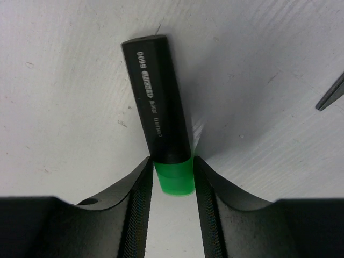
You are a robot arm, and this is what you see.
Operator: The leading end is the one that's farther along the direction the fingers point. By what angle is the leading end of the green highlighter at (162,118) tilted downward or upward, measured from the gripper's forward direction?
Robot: up by 70°
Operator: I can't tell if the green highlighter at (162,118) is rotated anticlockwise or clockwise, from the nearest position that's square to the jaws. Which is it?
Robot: anticlockwise
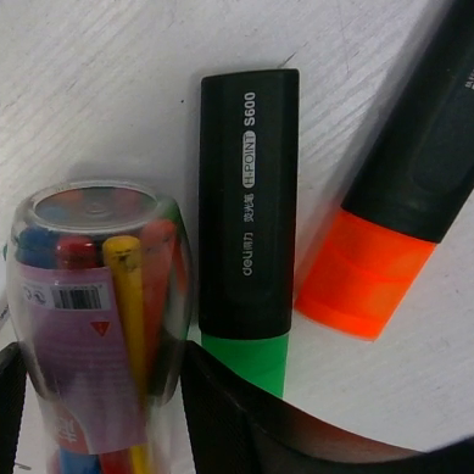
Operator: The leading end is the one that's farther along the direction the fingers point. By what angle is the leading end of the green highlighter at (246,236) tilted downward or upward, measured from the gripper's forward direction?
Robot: up by 62°
